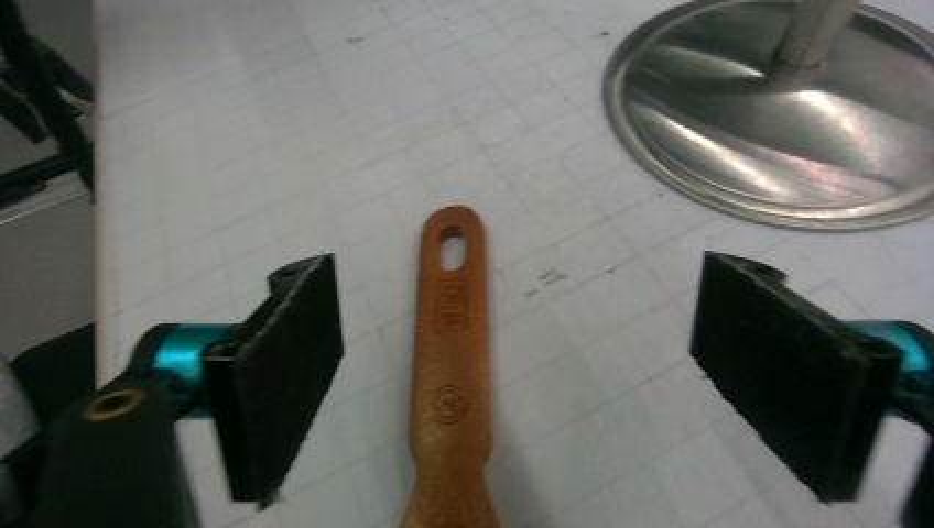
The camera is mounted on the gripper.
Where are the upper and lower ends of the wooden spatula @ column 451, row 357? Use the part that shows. column 448, row 205 and column 455, row 527
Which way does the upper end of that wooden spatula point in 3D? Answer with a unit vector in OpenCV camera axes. x=-0.04, y=-0.83, z=0.55
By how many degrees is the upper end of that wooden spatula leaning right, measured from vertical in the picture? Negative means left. -1
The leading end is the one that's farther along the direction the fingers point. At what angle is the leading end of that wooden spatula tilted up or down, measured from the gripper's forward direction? 38 degrees up
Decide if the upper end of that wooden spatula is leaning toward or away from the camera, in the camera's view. away from the camera
